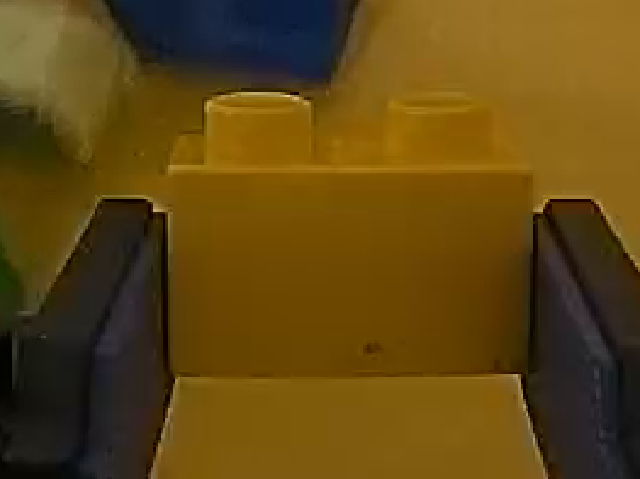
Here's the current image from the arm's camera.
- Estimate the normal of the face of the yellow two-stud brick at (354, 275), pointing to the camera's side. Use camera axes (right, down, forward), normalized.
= (-0.04, 0.15, -0.99)
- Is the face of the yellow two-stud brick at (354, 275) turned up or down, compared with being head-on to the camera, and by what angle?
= 10 degrees down
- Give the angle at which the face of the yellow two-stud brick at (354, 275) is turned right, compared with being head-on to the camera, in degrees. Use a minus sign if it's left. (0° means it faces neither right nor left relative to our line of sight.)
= -1
